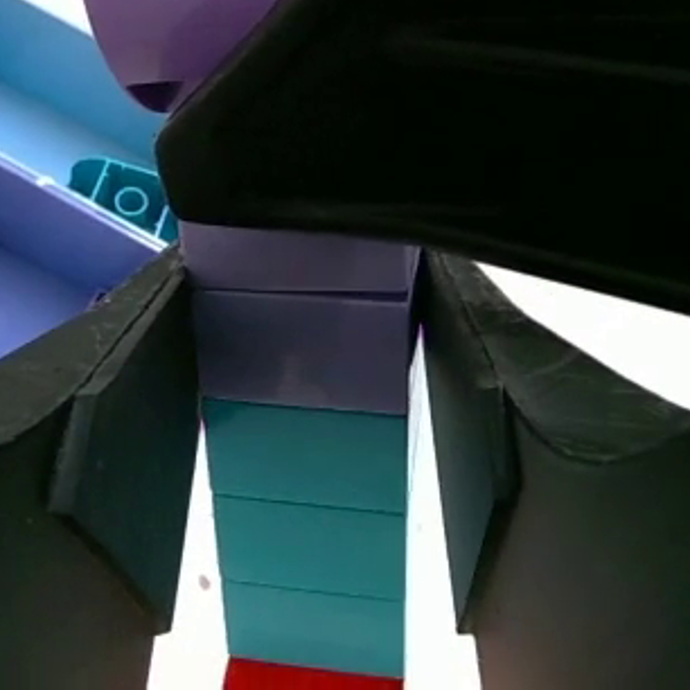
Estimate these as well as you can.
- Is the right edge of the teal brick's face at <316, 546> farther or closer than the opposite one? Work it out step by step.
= Normal (right, down, forward): (-0.14, 0.62, -0.77)
Result: closer
